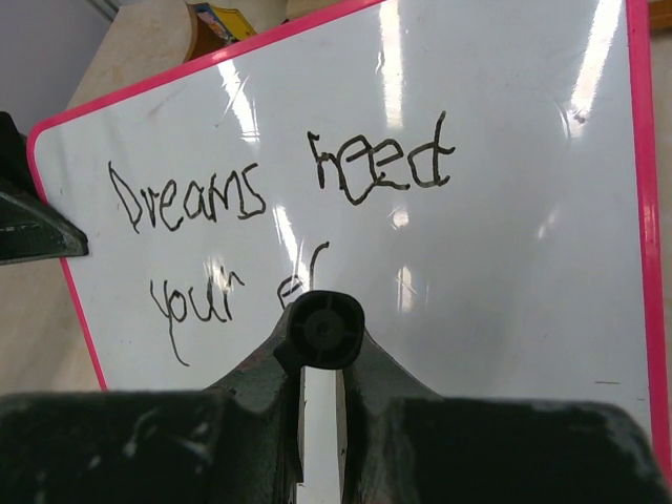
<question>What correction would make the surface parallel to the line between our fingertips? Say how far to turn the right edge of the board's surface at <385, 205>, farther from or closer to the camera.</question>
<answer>turn it farther from the camera by 24°</answer>
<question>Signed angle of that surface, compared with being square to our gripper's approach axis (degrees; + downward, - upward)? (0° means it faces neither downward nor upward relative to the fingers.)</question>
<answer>-36</answer>
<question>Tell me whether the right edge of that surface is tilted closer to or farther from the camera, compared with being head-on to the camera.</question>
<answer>closer</answer>
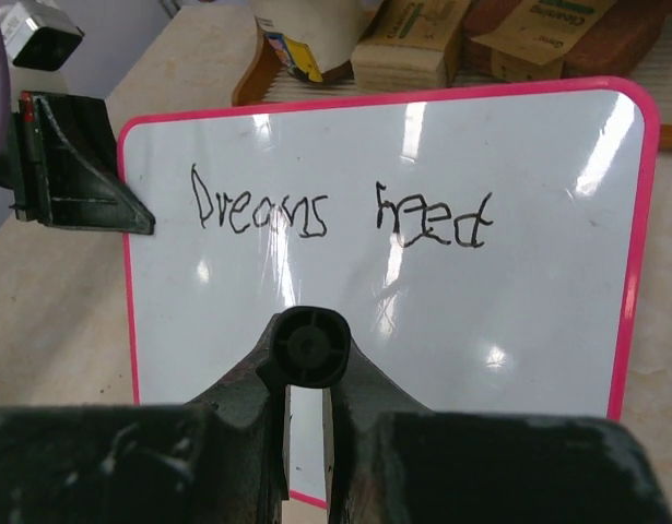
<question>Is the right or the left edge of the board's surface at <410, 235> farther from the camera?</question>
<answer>left</answer>
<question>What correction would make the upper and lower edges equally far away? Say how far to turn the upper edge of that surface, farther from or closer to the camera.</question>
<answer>turn it farther from the camera by 2°</answer>
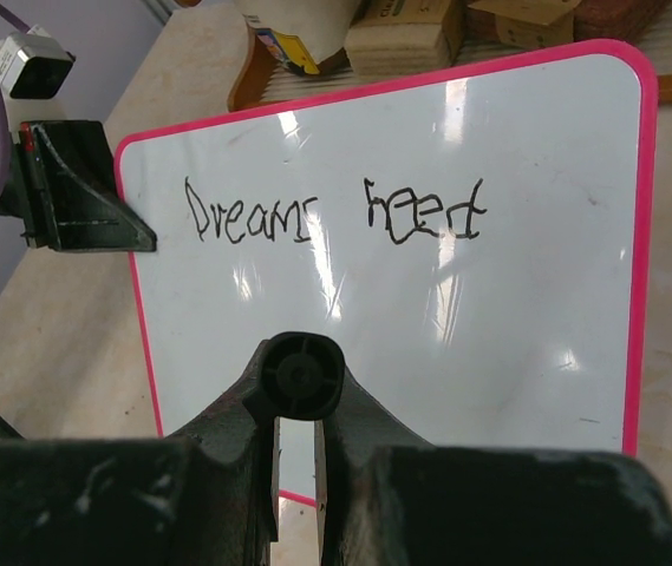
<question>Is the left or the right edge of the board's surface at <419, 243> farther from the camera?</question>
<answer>left</answer>
